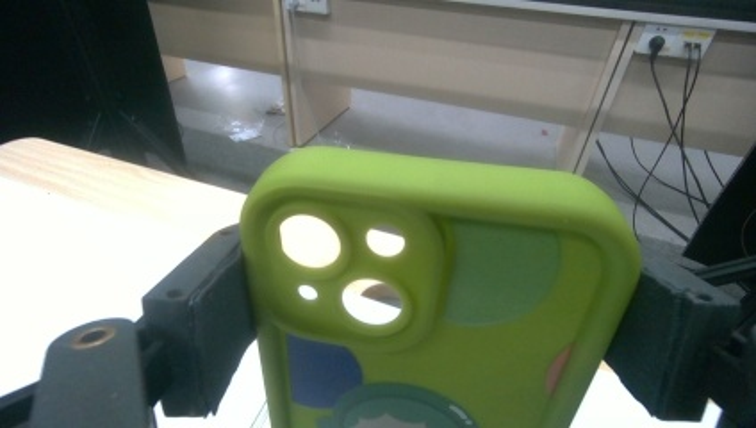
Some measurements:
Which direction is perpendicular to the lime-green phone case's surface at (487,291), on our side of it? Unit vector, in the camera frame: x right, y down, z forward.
[-0.14, 0.39, -0.91]
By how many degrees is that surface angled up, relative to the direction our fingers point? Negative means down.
-5
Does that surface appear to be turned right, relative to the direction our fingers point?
No
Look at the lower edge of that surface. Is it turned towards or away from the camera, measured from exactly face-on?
Away from the camera
